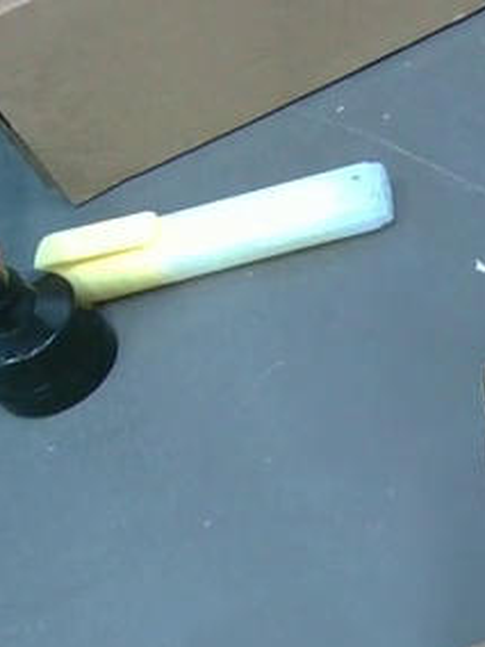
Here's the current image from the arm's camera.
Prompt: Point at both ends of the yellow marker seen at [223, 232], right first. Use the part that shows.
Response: [391, 190] and [41, 279]

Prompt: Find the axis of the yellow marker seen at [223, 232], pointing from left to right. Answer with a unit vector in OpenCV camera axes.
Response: (0.91, -0.26, -0.32)

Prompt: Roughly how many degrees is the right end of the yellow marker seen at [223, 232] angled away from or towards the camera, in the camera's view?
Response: 18° towards

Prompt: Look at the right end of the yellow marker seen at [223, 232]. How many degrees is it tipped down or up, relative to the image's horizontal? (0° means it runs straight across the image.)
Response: 14° up

